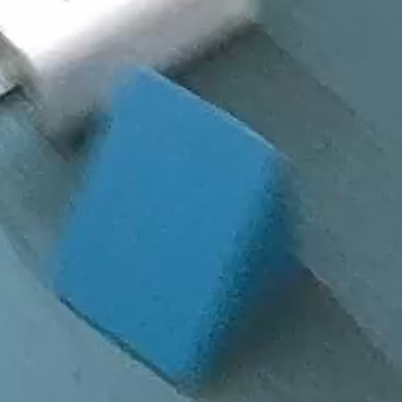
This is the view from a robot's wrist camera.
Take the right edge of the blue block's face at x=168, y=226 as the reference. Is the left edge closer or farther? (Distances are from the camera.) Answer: Farther
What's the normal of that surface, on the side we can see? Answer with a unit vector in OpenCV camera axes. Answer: [-0.53, 0.07, -0.84]
